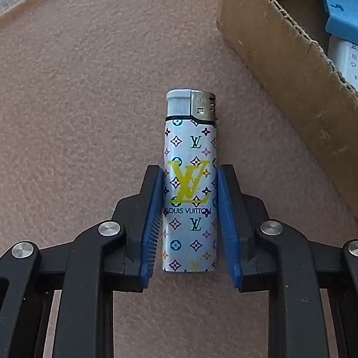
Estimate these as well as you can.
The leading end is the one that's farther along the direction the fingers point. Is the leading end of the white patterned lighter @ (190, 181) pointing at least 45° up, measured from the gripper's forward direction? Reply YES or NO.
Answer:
YES
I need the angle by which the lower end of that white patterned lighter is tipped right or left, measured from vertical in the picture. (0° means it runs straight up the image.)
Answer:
0°
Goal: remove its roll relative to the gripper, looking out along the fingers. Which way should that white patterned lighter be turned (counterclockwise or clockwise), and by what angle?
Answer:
turn it clockwise by 1°
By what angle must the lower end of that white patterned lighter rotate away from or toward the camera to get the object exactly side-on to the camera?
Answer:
turn it away from the camera by 3°
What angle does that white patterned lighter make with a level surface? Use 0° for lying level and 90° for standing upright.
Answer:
5°
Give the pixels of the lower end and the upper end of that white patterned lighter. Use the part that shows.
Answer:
(191, 272) and (189, 89)
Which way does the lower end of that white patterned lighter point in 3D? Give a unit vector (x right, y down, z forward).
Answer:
[0.00, 1.00, -0.05]
